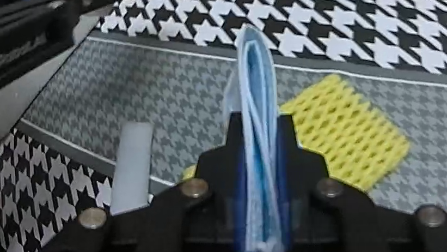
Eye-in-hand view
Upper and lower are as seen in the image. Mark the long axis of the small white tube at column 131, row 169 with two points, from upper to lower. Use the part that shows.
column 137, row 120 and column 128, row 217

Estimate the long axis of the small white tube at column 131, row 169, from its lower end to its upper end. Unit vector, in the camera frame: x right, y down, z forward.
(-0.08, -0.76, 0.64)

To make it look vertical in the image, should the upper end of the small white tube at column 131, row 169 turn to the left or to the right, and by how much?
turn it 5° left

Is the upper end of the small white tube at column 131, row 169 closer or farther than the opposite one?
farther

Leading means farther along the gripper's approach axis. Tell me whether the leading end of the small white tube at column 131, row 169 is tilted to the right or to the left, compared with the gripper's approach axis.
left

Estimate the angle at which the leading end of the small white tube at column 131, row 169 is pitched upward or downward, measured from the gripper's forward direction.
20° up

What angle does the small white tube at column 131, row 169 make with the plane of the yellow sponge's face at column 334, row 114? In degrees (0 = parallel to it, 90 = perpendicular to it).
13°

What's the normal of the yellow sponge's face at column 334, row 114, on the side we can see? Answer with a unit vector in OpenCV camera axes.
(-0.18, -0.44, -0.88)

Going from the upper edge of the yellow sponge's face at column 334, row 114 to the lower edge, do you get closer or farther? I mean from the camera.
closer

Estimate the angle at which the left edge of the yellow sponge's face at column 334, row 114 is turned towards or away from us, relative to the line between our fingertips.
5° away

